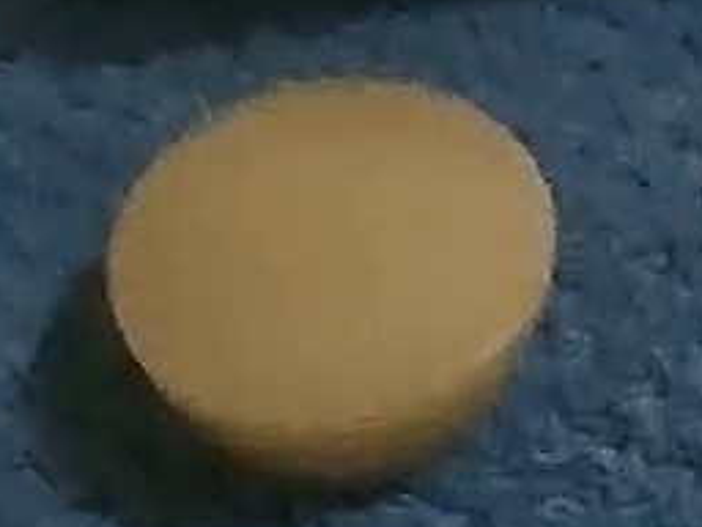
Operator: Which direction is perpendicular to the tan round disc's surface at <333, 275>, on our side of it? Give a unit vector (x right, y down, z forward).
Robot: (-0.10, -0.60, -0.79)
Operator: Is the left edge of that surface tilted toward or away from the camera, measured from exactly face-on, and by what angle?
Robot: 7 degrees away from the camera
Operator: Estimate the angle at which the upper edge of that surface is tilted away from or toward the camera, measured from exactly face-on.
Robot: 37 degrees away from the camera
